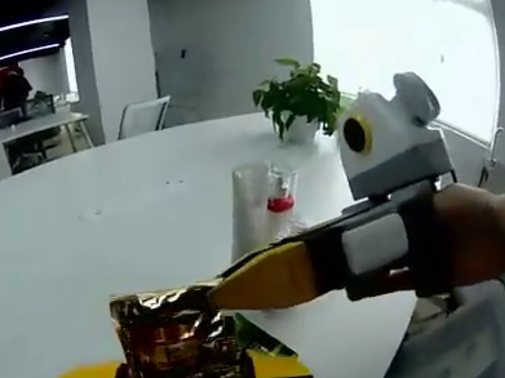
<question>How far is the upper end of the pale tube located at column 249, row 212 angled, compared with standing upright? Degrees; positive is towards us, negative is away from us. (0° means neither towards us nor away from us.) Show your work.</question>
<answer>Ends: upper column 253, row 160; lower column 243, row 264
Axis, lower to upper (right, down, forward): [0.09, -0.95, -0.31]
Up: [0.06, -0.90, -0.42]
Result: -7</answer>
